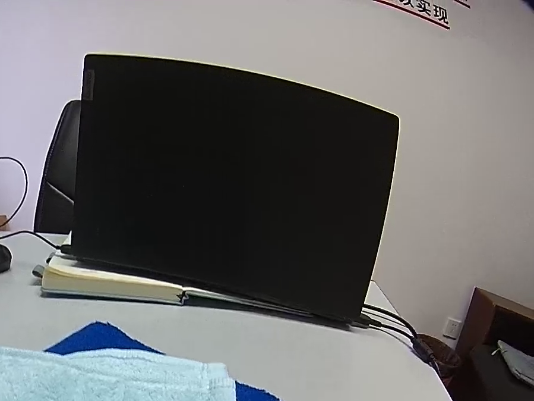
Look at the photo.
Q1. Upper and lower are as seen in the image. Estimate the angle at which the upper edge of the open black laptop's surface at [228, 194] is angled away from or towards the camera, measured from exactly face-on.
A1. 6° towards

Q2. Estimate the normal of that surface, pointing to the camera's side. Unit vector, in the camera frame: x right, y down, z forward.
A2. (0.10, 0.11, -0.99)

